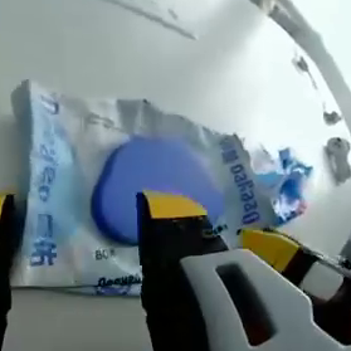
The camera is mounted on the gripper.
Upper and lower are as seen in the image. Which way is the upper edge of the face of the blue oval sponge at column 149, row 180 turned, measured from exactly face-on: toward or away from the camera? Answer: away
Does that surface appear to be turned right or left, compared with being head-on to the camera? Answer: right
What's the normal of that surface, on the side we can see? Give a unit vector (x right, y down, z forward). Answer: [0.71, -0.28, -0.65]
